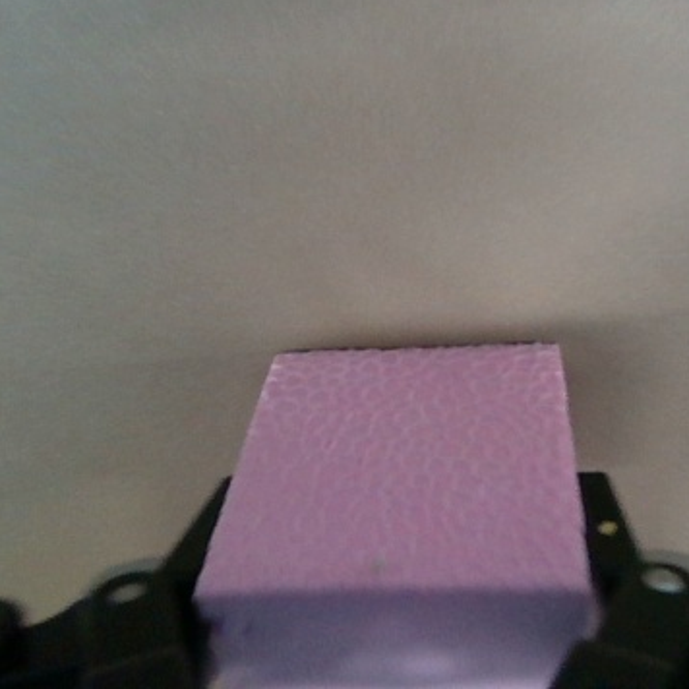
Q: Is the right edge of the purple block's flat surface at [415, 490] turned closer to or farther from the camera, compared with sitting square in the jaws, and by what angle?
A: closer to the camera by 1°
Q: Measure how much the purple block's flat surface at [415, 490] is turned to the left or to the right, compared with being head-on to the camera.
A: to the left by 5°
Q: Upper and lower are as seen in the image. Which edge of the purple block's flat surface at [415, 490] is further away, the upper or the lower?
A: the upper edge
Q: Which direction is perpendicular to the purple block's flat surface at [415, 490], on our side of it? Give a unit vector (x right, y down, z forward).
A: [-0.11, -0.79, -0.60]
